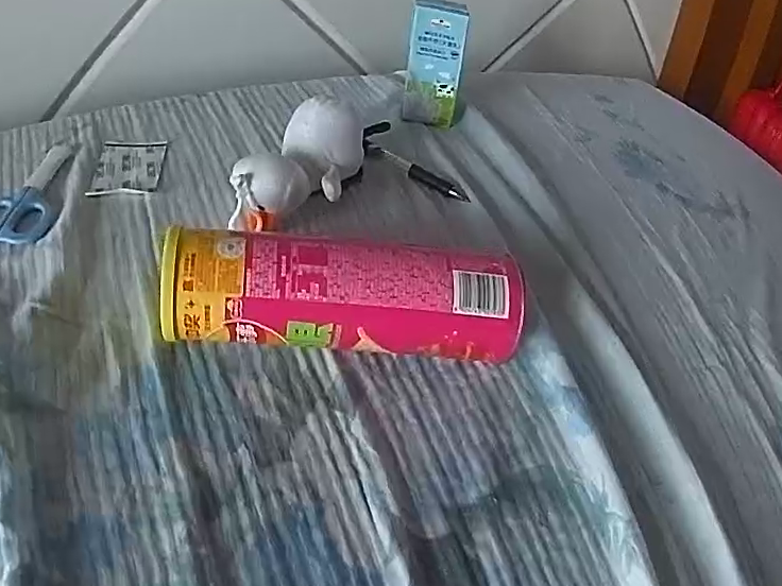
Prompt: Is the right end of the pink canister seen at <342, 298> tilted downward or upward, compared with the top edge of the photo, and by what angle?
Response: downward by 6 deg

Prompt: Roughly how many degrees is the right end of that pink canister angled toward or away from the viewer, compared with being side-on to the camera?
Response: away from the viewer by 8 deg

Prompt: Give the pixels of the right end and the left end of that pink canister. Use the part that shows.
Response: <525, 319> and <156, 283>

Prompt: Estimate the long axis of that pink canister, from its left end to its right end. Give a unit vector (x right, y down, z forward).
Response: (0.98, 0.09, 0.20)

